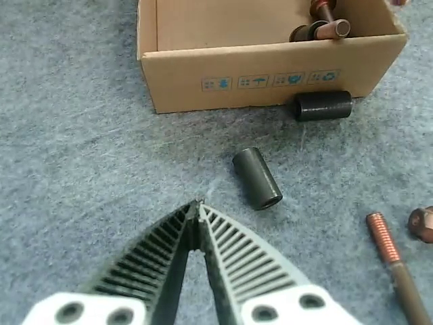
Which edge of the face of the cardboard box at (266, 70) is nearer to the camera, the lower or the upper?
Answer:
The upper edge.
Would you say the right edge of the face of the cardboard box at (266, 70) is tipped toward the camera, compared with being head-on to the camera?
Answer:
No.
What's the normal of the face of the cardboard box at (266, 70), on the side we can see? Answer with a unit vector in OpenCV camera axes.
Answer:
x=0.09, y=0.89, z=-0.45
